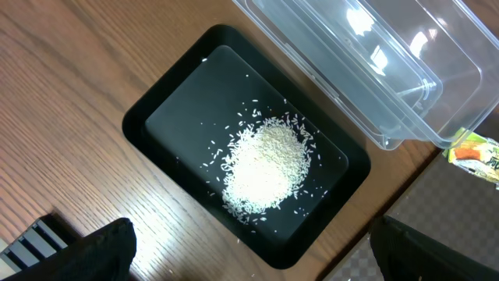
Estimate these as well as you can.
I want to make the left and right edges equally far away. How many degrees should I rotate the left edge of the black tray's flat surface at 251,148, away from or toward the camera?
Turn it away from the camera by 6°.
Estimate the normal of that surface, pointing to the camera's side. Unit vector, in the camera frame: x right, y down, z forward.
(0.10, -0.05, -0.99)
